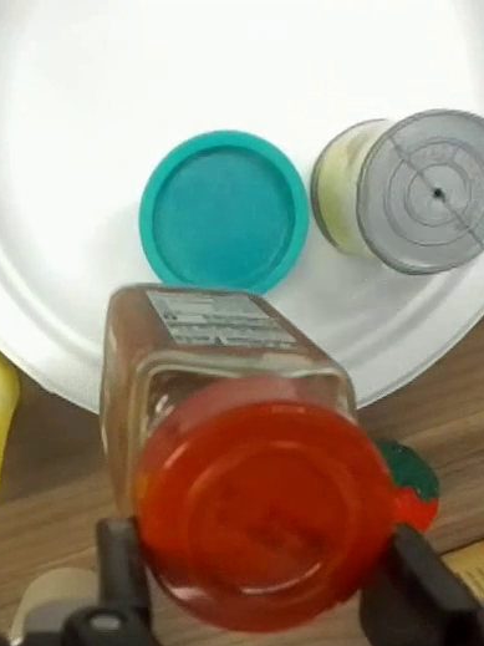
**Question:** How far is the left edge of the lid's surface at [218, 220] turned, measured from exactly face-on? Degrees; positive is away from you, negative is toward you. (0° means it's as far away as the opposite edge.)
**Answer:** -7

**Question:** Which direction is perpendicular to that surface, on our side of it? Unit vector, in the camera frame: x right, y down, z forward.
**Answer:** x=0.14, y=0.20, z=-0.97

